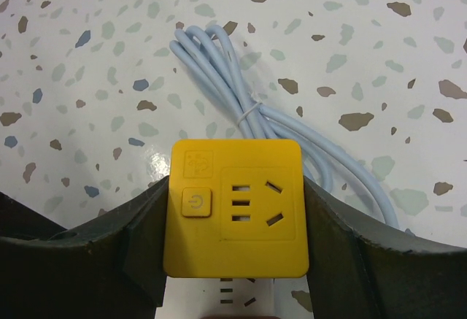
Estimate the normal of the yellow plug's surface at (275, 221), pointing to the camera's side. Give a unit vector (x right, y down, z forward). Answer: x=-0.01, y=-0.29, z=-0.96
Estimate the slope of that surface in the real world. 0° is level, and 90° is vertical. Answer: 14°
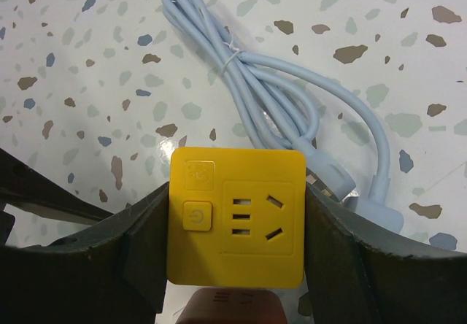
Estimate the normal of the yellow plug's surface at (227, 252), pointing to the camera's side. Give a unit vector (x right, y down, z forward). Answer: x=-0.04, y=-0.10, z=-0.99
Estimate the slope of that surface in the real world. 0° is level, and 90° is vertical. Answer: 14°
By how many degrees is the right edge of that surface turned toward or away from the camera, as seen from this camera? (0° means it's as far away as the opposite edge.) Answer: 3° toward
